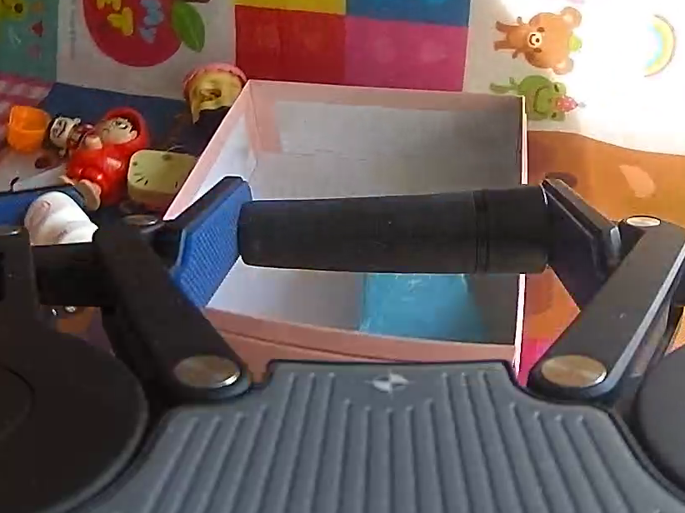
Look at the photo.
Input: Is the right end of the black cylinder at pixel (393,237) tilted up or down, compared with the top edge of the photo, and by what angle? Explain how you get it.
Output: Ends: right (548,230); left (238,236)
Result: 1 deg up
